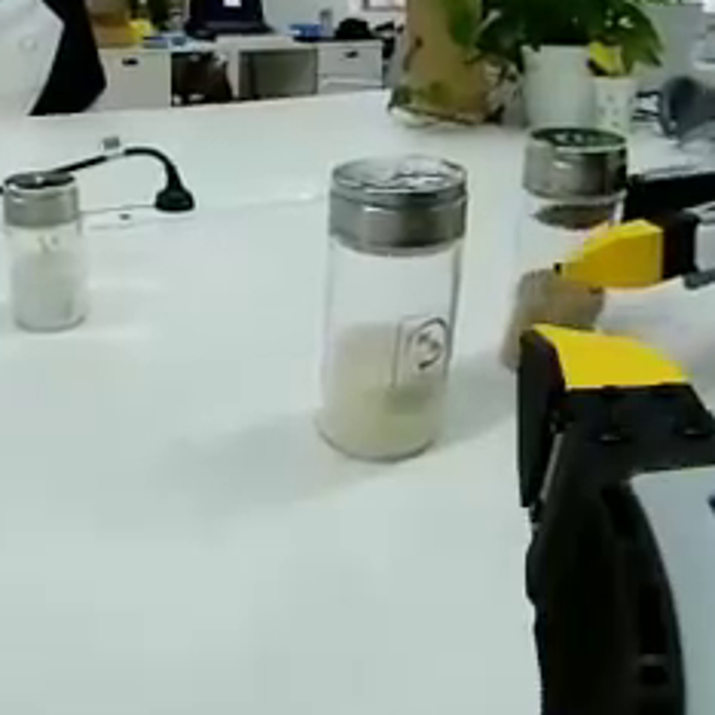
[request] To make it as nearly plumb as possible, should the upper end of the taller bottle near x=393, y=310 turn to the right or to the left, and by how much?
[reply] turn it right by 2 degrees
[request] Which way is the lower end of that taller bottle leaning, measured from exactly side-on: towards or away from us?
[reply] away
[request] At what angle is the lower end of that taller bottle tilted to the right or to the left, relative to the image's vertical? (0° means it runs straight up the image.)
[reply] left by 3 degrees
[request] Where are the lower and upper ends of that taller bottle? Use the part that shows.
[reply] x=380, y=460 and x=398, y=157
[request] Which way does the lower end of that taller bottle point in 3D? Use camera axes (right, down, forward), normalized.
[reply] x=-0.03, y=0.87, z=0.50
